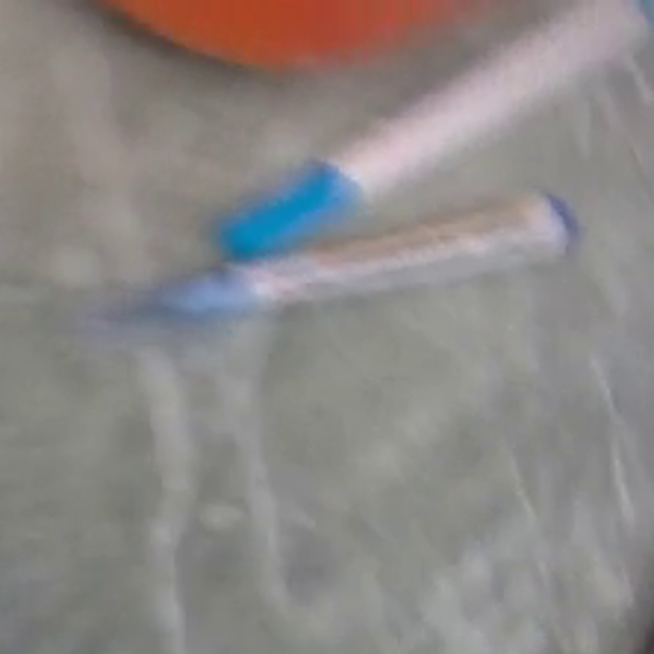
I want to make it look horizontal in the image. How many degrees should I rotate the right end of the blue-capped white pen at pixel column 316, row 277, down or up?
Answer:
Turn it down by 11 degrees.
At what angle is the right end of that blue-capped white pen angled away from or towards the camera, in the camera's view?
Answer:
Away by 32 degrees.
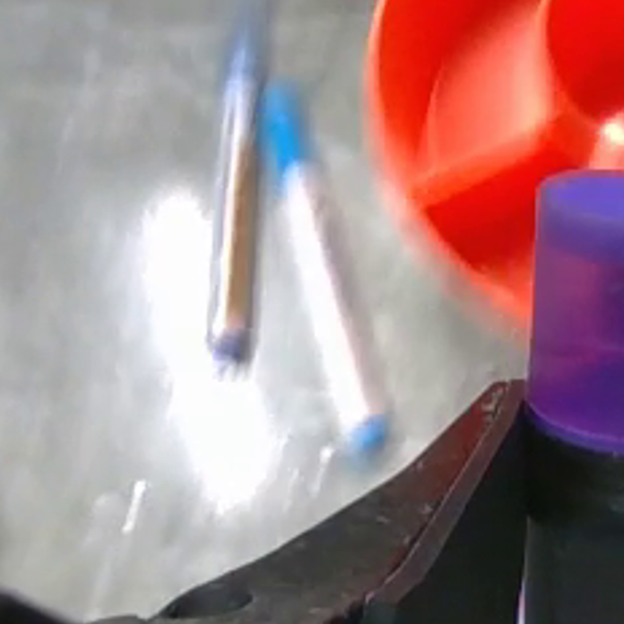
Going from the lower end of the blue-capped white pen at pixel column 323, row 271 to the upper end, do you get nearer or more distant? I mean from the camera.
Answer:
More distant.
